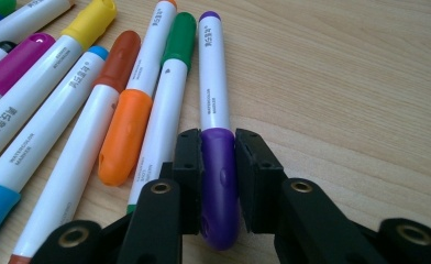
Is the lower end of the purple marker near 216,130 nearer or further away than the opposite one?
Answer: Nearer.
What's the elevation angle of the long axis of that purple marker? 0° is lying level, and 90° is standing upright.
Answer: 0°.
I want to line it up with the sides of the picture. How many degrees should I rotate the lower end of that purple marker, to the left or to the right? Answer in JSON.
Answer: {"turn": "left", "degrees": 4}
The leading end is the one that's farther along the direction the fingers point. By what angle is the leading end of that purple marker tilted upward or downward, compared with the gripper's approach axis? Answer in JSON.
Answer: {"direction": "up", "degrees": 43}
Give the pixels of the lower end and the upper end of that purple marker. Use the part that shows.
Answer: 225,249 and 208,11
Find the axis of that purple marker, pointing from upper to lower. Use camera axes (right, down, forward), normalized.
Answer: [0.06, 0.87, -0.48]
